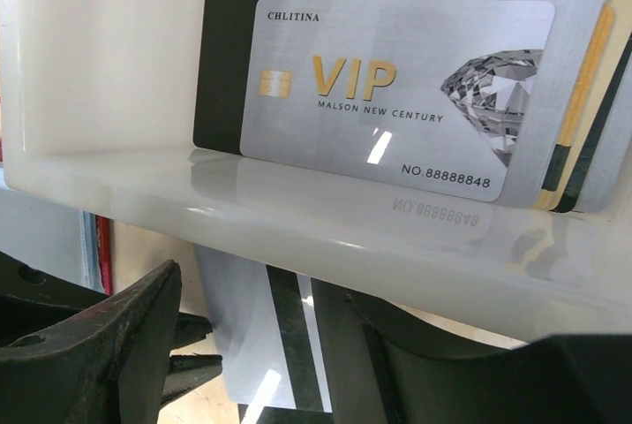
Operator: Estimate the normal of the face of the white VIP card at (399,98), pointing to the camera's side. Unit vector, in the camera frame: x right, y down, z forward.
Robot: (-0.27, 0.19, -0.94)
